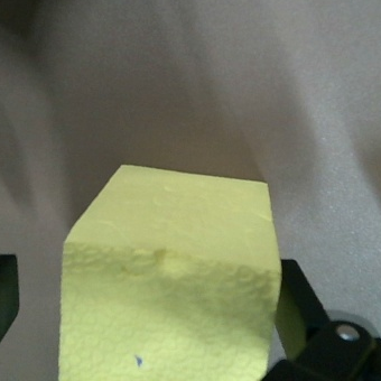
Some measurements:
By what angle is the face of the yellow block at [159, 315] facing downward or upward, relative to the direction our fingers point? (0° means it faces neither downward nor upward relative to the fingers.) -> down by 5°
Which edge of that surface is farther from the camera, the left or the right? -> left
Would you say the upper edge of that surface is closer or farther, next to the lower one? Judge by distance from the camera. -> closer
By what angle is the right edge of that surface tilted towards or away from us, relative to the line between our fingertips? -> towards by 7°
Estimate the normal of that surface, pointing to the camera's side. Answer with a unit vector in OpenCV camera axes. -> (-0.09, 0.34, -0.93)
